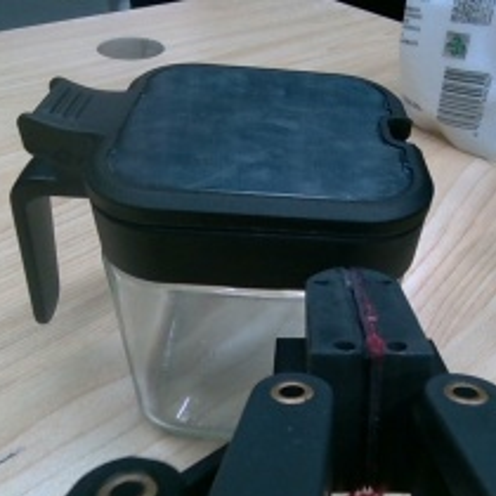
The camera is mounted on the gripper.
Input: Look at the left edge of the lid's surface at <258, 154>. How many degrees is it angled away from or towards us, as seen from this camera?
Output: 6° towards
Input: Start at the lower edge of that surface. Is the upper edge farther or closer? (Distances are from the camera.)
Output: farther
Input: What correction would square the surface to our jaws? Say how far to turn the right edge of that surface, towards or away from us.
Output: turn it 6° towards us
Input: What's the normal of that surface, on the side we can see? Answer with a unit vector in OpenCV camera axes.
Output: (0.03, -0.74, -0.67)
